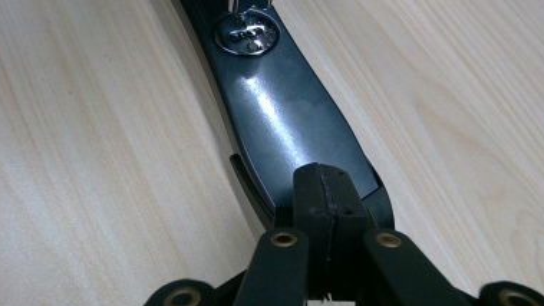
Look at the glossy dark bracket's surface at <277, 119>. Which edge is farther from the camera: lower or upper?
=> Upper.
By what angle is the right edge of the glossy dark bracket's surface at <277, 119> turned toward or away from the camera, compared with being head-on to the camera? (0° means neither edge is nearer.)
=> 11 degrees away.
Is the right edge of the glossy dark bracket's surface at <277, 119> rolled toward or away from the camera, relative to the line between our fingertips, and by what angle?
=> 12 degrees away.
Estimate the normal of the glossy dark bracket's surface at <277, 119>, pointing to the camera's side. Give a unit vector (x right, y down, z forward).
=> x=0.15, y=-0.37, z=-0.92
